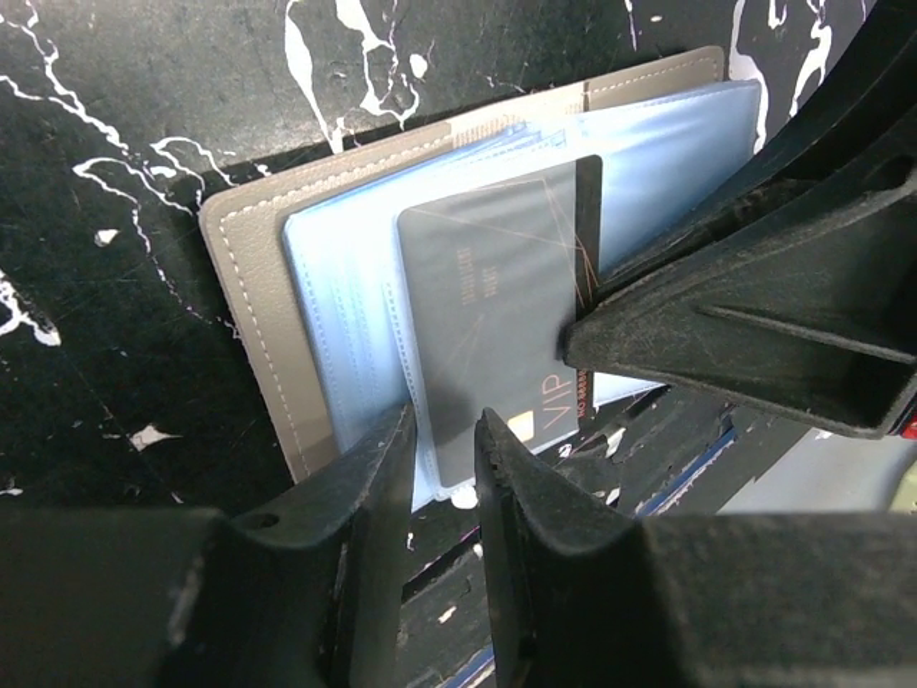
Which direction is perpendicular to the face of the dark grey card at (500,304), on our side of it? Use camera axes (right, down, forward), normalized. (0.45, 0.47, -0.76)
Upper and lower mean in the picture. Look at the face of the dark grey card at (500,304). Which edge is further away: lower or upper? Lower.
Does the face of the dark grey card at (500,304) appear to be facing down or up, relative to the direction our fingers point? Up.
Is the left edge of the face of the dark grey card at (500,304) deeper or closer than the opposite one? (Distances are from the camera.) Closer.
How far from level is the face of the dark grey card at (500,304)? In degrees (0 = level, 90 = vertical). 9 degrees.
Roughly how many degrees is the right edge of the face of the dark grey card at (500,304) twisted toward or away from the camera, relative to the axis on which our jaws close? 27 degrees away.
